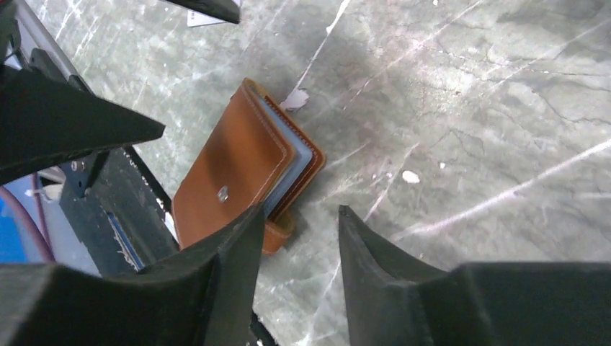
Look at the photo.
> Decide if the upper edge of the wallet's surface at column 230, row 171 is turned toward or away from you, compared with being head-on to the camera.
away
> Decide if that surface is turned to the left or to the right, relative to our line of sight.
left
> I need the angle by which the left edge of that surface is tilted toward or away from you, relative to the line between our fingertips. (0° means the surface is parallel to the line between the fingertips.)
41° away
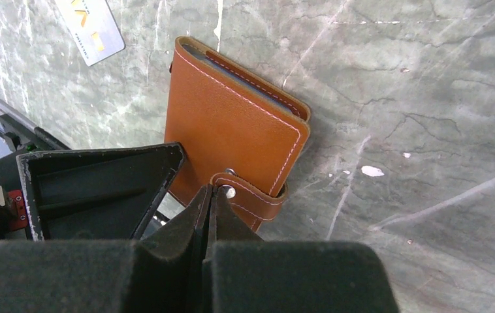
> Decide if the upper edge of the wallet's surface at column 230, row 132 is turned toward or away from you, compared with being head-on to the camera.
toward
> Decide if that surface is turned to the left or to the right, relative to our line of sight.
left
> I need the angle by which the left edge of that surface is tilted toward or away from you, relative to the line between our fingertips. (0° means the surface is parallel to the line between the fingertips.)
36° away
